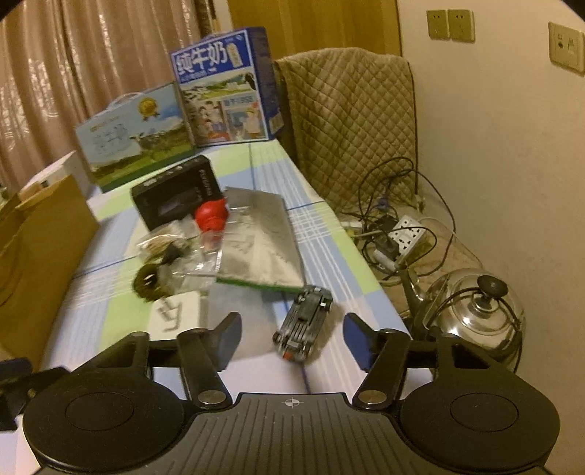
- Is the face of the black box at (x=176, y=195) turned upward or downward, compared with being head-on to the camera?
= down
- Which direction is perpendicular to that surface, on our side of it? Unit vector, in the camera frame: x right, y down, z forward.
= x=0.52, y=0.44, z=-0.73
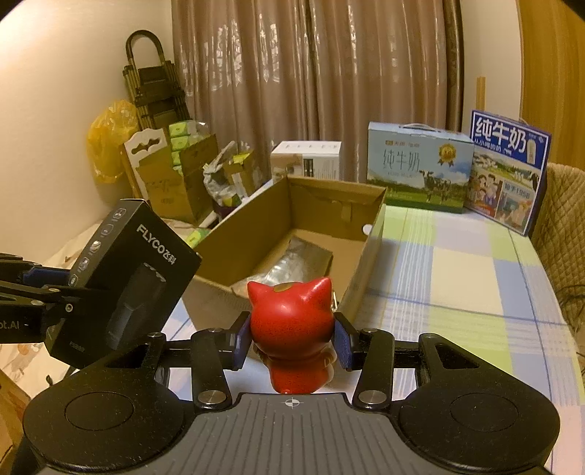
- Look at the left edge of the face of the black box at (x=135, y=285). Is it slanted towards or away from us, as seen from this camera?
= towards
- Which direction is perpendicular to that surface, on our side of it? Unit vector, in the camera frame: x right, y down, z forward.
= x=0.82, y=0.09, z=-0.57
